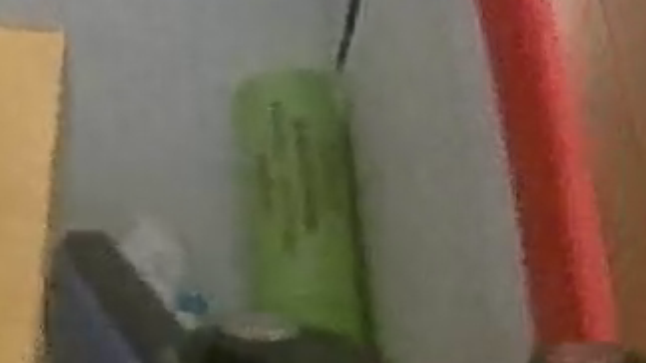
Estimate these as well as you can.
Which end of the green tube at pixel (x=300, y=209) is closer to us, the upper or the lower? lower
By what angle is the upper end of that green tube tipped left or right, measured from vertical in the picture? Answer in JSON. {"direction": "left", "degrees": 7}
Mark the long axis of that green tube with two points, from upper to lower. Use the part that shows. (x=281, y=69) and (x=317, y=350)
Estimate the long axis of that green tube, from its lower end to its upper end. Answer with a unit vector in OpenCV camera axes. x=-0.14, y=-0.88, z=0.46
